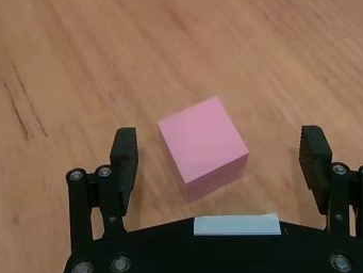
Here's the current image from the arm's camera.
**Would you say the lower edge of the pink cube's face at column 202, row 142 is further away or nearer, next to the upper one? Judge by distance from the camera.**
Nearer.

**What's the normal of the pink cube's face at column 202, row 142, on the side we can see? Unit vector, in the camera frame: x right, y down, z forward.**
x=-0.03, y=-0.37, z=-0.93

